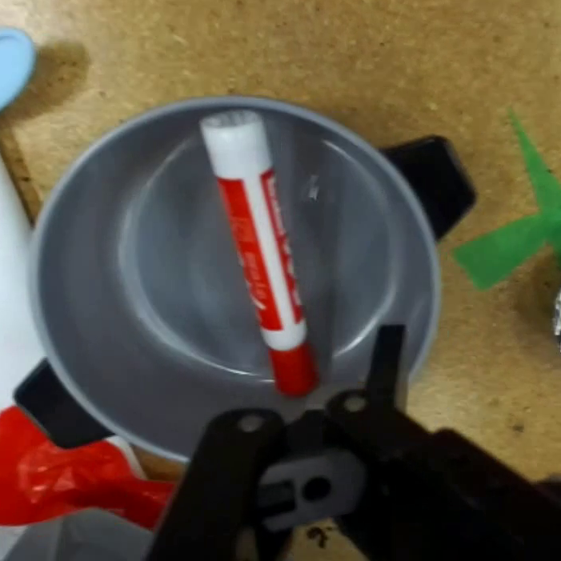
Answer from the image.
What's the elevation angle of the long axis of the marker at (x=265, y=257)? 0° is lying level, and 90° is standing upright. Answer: 20 degrees
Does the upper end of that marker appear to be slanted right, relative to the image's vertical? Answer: no
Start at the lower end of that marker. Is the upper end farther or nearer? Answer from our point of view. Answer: nearer
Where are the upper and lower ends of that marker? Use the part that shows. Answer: (x=228, y=111) and (x=301, y=396)
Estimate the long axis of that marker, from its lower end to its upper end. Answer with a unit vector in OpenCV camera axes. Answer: x=-0.18, y=-0.78, z=-0.59
